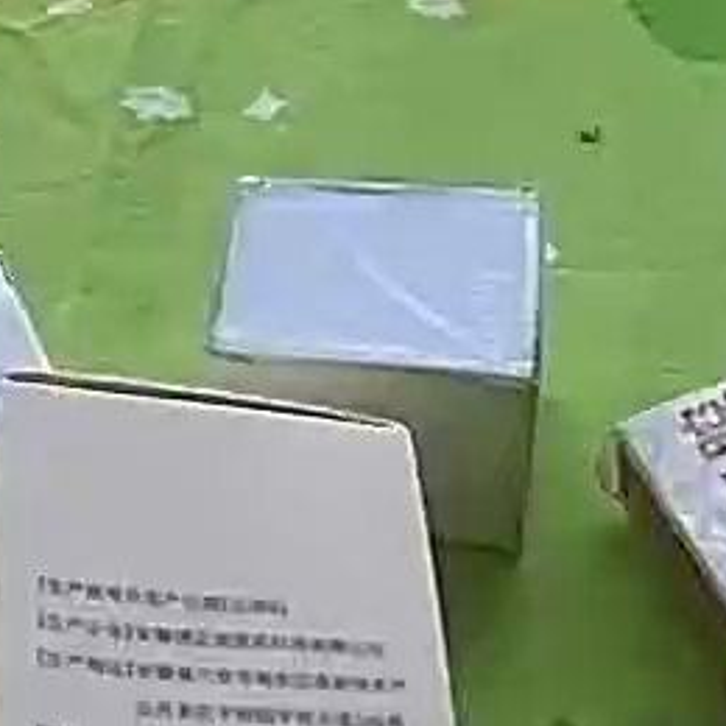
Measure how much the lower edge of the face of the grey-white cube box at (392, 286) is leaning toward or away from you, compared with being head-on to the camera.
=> Toward by 41 degrees.
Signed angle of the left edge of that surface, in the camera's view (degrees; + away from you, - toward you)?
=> 0
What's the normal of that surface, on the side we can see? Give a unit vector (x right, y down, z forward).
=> (0.00, -0.62, -0.78)
